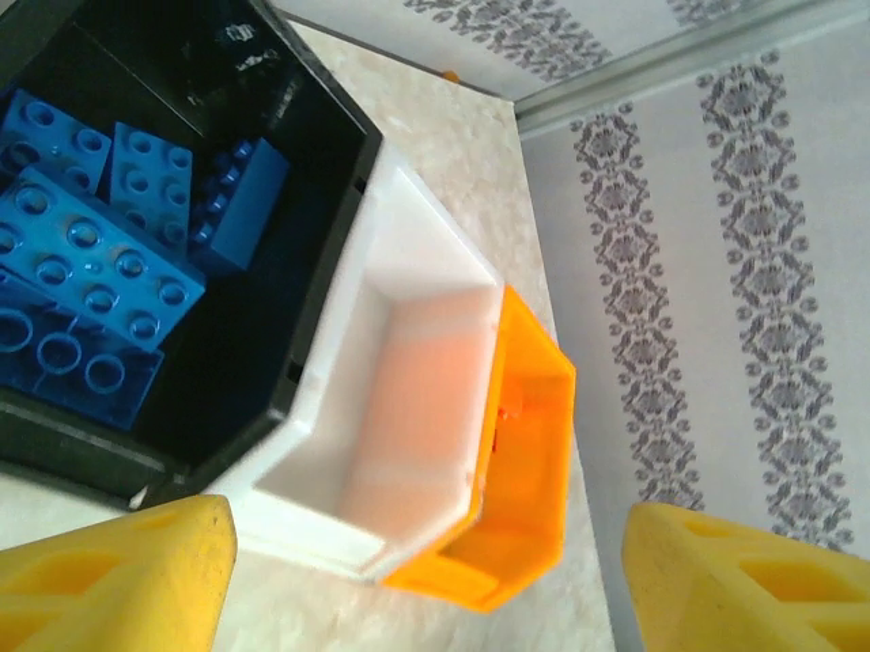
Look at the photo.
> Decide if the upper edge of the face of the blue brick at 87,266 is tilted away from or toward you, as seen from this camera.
toward
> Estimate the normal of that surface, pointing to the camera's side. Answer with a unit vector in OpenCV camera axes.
(0.46, 0.31, -0.83)
